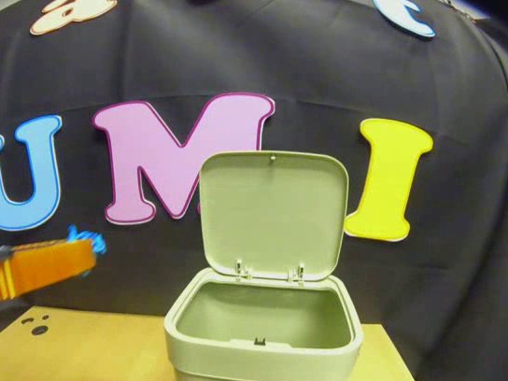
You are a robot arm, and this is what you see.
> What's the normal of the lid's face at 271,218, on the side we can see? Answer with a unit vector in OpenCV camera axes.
[-0.11, 0.12, -0.99]
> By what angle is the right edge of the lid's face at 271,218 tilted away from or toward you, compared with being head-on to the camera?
toward me by 4 degrees
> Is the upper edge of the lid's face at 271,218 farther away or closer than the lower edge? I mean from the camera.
closer
